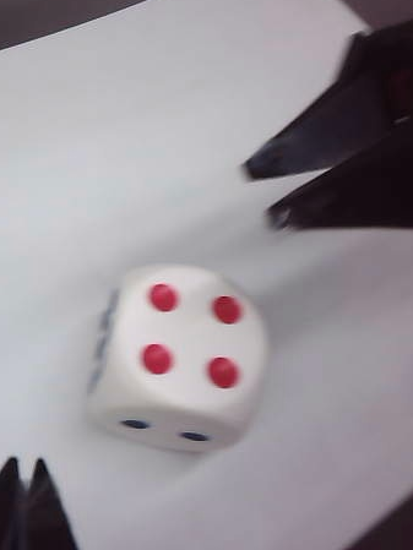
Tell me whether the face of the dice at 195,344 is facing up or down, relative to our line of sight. Up.
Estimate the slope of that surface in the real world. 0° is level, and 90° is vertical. 2 degrees.
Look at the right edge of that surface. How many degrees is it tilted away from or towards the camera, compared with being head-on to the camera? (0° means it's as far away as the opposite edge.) Away from the camera by 18 degrees.
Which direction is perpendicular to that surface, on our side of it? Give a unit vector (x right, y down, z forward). [0.30, -0.46, -0.84]
